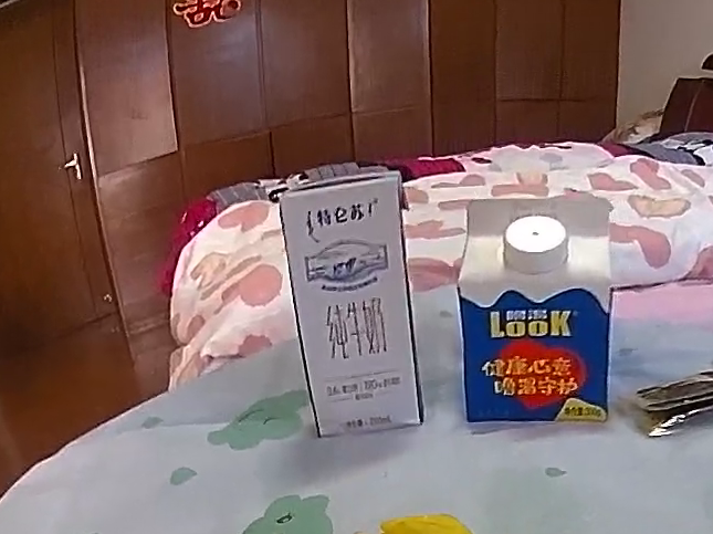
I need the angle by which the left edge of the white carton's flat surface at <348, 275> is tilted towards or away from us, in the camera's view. away by 5°
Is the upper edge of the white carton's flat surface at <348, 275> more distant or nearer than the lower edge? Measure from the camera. nearer
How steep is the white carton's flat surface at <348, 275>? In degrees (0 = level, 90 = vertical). 89°
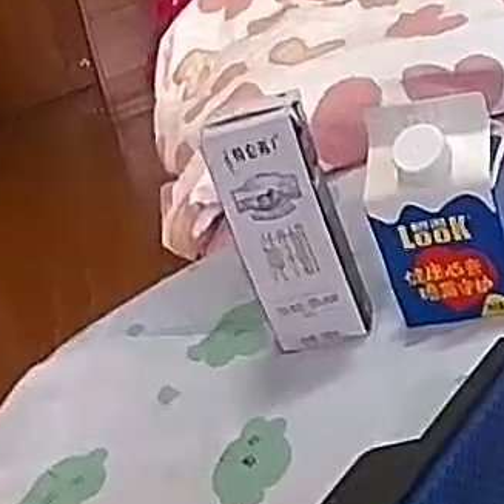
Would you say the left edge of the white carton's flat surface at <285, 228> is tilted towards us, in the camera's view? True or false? false
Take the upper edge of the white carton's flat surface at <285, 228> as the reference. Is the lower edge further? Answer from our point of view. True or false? true
